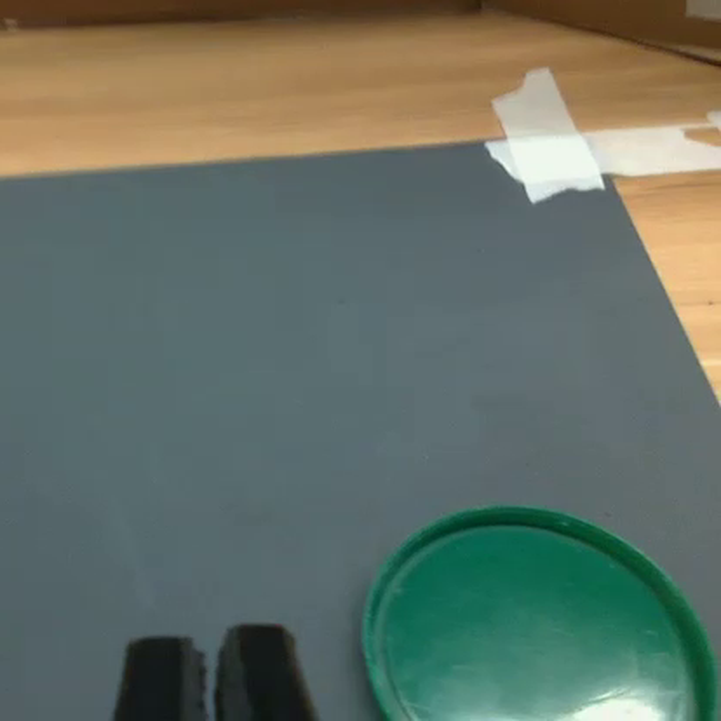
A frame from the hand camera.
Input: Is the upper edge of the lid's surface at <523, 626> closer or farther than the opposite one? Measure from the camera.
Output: Farther
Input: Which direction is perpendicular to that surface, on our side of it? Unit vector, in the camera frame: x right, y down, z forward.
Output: (0.02, -0.68, -0.73)
